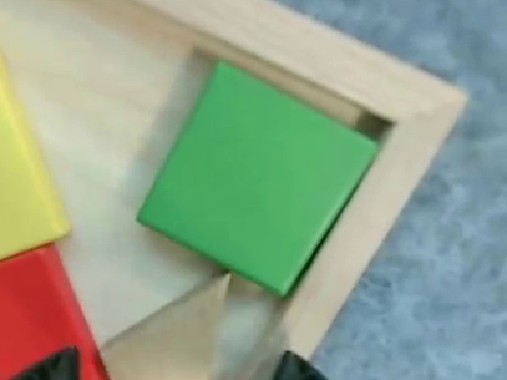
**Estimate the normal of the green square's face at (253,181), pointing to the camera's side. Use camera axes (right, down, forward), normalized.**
x=0.07, y=0.11, z=-0.99

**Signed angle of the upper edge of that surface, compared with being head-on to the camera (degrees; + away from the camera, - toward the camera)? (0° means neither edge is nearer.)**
-5

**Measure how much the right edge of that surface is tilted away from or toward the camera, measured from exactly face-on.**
away by 4 degrees

